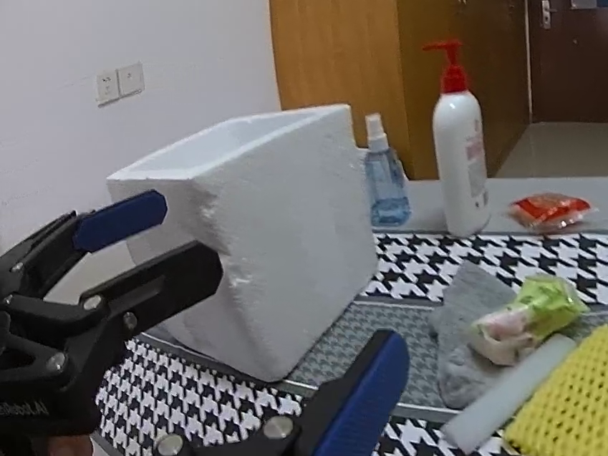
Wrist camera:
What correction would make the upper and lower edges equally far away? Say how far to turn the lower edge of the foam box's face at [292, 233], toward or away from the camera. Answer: Turn it toward the camera by 6 degrees.
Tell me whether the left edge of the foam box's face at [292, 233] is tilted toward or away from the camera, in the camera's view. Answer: Toward.
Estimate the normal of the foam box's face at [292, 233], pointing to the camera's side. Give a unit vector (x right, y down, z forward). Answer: x=0.72, y=0.07, z=-0.69
